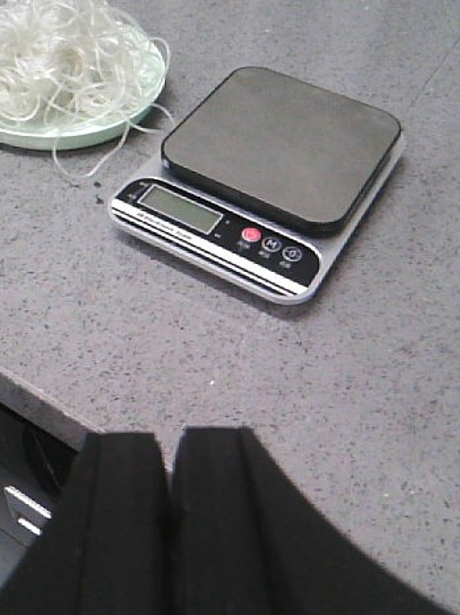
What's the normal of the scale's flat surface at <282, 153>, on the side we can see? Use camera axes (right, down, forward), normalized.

[0.13, -0.62, -0.78]

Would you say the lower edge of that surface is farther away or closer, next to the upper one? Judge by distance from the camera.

Closer.

